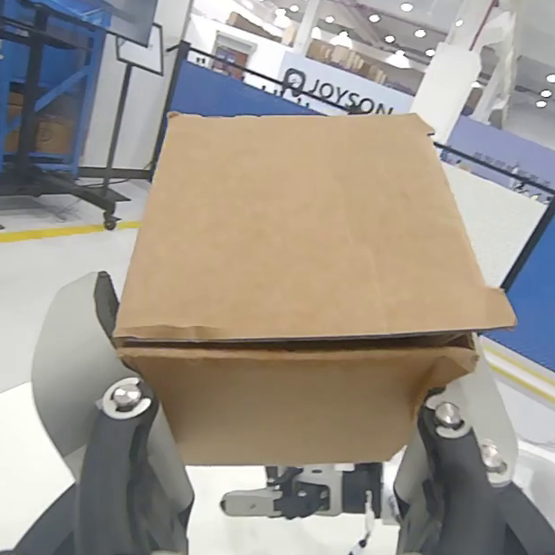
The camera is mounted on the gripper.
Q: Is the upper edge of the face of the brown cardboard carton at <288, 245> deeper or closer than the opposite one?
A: Deeper.
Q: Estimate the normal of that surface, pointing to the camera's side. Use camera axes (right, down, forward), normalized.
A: (0.02, -0.62, -0.78)
